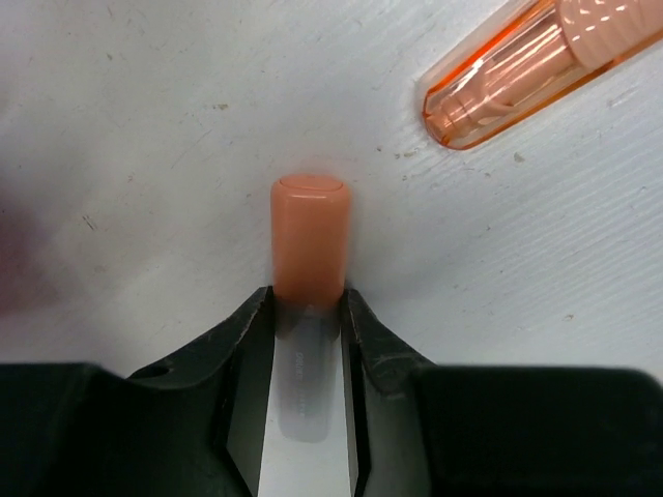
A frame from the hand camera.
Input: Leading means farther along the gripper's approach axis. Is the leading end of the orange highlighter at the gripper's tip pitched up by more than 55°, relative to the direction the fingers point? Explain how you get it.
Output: Ends: upper x=316, y=175; lower x=299, y=441
Axis, lower to upper (right, down, forward): x=0.08, y=-0.84, z=-0.53
Fingers: x=0.00, y=-0.77, z=0.64
Result: yes
